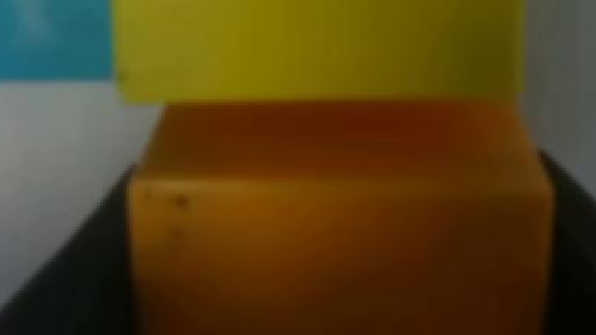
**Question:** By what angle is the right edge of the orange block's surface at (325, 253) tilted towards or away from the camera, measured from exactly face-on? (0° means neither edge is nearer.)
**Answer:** 0 degrees

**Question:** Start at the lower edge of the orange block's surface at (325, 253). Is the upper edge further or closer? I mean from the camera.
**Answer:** closer

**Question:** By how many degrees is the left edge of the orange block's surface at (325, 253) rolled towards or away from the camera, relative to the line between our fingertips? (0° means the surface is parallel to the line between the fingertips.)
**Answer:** away by 2 degrees

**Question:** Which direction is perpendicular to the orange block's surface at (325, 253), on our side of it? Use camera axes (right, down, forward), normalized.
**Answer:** x=-0.03, y=0.40, z=-0.91

